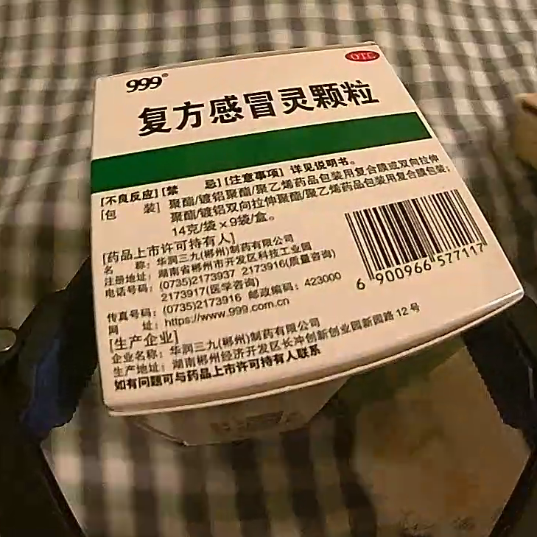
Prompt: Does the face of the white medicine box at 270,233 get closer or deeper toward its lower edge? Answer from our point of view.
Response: Closer.

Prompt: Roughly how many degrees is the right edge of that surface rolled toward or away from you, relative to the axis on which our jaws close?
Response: Away by 2°.

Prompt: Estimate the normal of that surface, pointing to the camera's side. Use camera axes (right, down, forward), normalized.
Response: (0.02, -0.40, -0.92)

